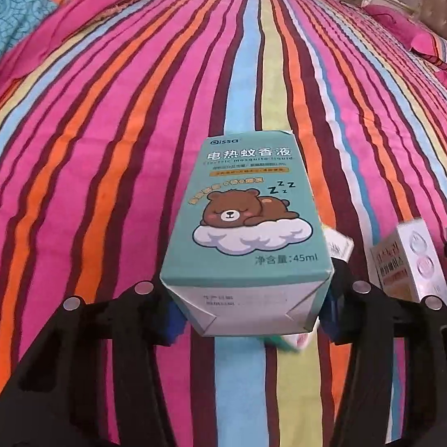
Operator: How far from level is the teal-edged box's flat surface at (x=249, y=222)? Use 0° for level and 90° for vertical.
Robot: 24°
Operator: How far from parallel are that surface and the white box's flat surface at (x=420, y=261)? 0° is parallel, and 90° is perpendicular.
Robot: 20°
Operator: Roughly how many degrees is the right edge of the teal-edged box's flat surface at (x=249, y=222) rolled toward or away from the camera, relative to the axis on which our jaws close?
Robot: 5° toward
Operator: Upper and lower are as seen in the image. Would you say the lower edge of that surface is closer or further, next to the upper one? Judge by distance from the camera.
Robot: closer
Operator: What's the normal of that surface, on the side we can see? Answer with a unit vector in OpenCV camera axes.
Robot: (-0.16, -0.69, -0.71)
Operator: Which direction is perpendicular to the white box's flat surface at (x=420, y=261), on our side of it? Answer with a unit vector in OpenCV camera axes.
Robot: (-0.08, -0.42, -0.90)
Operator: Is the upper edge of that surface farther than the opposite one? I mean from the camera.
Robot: yes
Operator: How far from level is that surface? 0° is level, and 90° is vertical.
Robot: 11°
